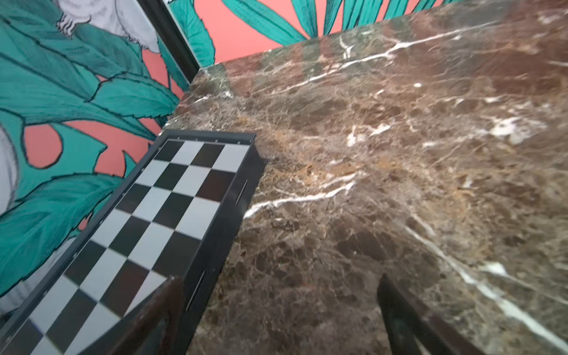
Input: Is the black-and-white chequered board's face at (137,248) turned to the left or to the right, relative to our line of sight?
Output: left
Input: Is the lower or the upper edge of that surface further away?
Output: upper
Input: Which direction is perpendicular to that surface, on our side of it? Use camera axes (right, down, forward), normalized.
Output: (-0.24, -0.57, -0.78)
